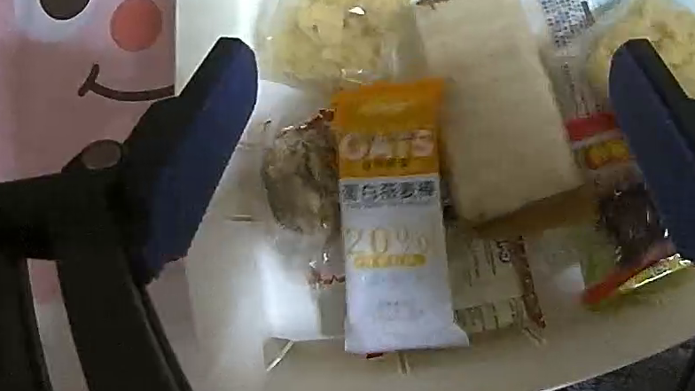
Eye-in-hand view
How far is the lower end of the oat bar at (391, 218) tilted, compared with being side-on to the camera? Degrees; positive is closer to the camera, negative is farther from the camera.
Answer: 3
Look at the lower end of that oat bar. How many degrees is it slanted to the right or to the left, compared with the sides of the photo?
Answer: To the right by 2°
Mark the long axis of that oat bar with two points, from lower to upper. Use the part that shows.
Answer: (396, 354) and (389, 79)
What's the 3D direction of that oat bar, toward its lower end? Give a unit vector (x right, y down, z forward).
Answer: x=-0.01, y=1.00, z=-0.08
